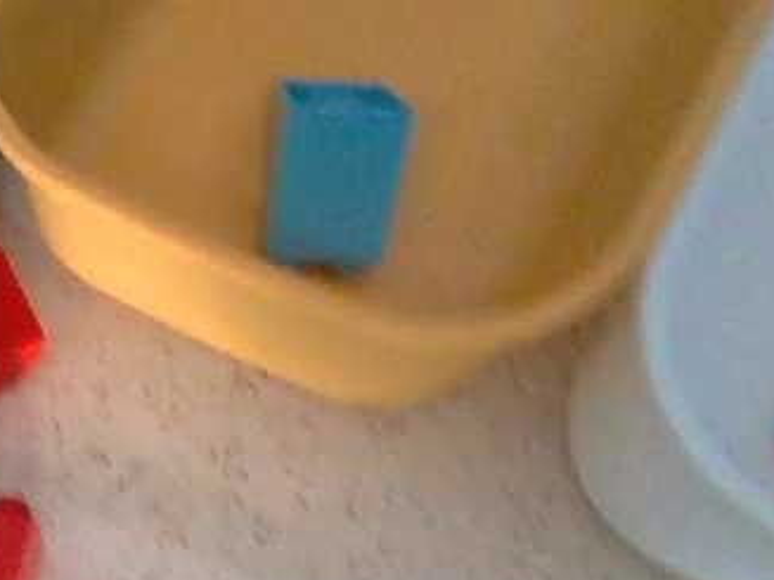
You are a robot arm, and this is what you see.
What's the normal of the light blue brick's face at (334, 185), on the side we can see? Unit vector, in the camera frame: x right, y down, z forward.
[0.11, 0.33, -0.94]
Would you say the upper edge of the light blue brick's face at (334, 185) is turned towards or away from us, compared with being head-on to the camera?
Towards us
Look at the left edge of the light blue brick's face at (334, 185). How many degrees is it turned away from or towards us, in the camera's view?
Towards us by 4°
